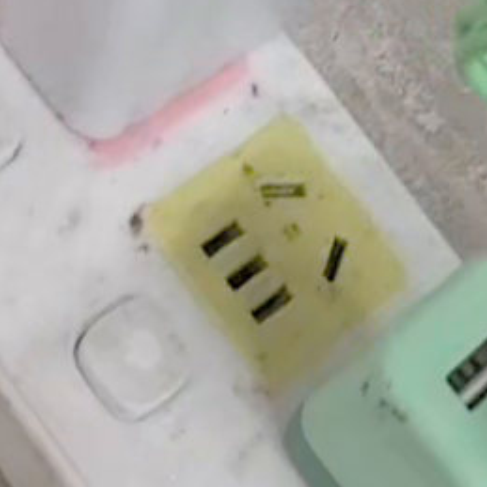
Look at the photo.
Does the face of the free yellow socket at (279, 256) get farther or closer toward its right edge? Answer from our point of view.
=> farther
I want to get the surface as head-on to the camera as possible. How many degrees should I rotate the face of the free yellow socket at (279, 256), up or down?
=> turn it down by 23°
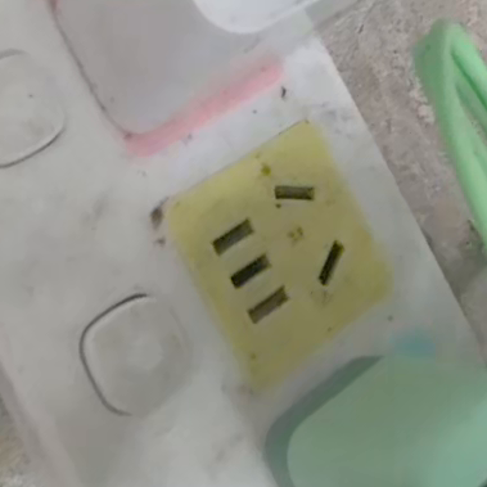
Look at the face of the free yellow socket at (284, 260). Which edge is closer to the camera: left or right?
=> left
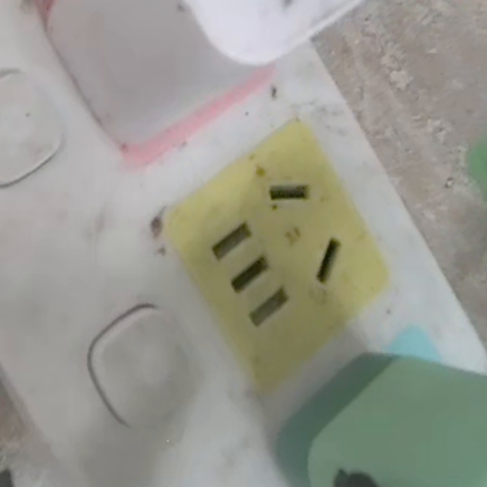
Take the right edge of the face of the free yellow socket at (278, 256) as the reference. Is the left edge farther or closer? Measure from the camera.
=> closer
